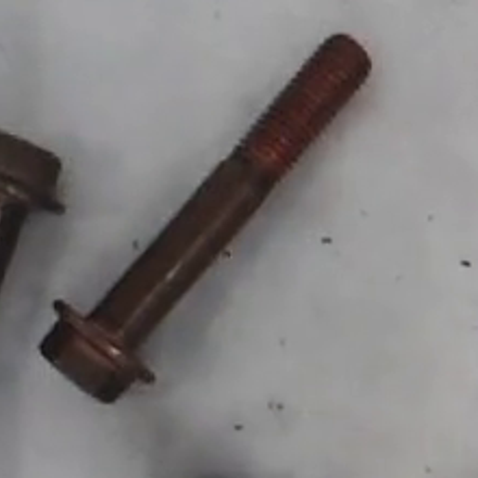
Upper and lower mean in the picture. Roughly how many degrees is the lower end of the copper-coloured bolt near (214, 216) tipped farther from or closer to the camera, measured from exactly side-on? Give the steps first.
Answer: Ends: lower (71, 380); upper (360, 45)
Axis, upper to lower (right, down, forward): [-0.66, 0.75, -0.11]
Result: 6 degrees closer
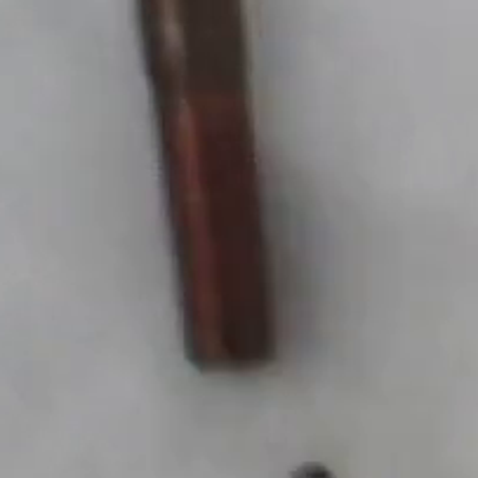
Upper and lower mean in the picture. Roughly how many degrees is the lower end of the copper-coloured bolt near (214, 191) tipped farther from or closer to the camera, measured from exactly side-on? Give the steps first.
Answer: Ends: lower (236, 365); upper (190, 0)
Axis, upper to lower (right, down, forward): [0.09, 0.99, -0.04]
Result: 5 degrees closer
